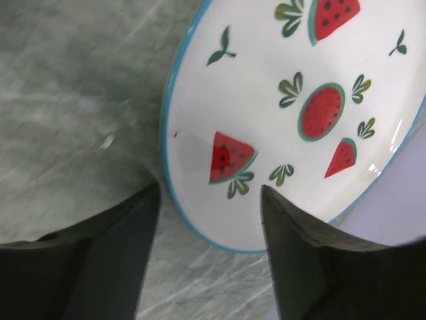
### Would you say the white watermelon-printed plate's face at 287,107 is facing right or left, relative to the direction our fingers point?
right

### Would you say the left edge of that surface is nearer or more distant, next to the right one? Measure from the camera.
nearer

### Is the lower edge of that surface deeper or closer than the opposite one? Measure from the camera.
deeper

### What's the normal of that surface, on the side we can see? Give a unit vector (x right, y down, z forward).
x=0.43, y=0.46, z=-0.78

